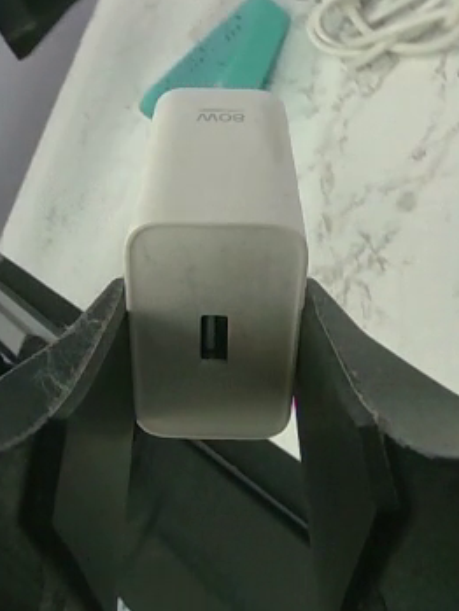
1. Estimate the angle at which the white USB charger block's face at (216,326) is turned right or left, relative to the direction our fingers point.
left by 1 degree
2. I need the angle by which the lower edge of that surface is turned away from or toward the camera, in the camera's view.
away from the camera by 34 degrees
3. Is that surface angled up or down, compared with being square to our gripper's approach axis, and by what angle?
up by 26 degrees
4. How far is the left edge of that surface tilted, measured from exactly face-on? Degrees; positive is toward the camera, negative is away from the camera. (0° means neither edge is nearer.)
-2
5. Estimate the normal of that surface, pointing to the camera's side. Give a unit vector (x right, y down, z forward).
(-0.01, 0.54, -0.84)
